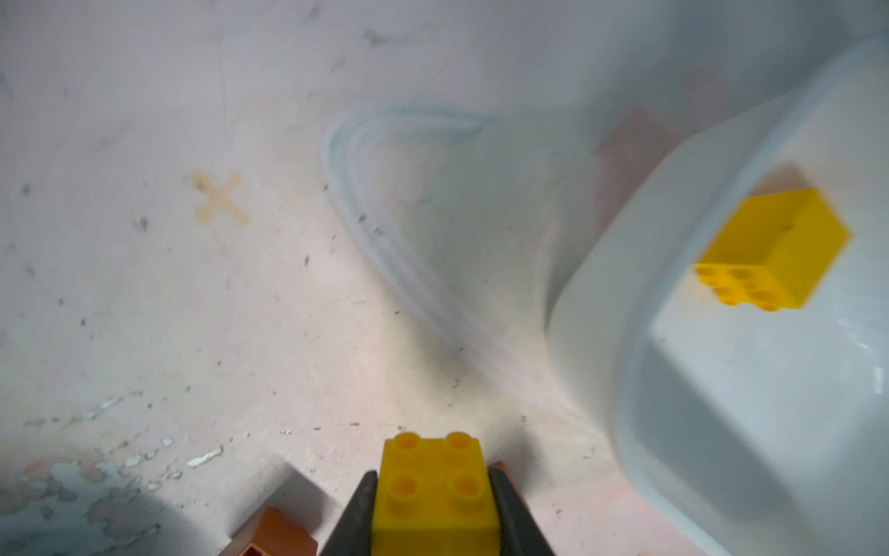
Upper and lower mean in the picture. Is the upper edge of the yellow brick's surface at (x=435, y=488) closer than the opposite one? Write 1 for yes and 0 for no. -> 0
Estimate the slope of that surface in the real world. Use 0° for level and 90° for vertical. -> 78 degrees
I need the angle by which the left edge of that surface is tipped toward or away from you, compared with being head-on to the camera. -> 3 degrees away
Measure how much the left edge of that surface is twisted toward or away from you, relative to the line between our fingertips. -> 3 degrees away
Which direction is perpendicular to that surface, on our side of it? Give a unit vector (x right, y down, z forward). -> (-0.03, -0.95, -0.31)
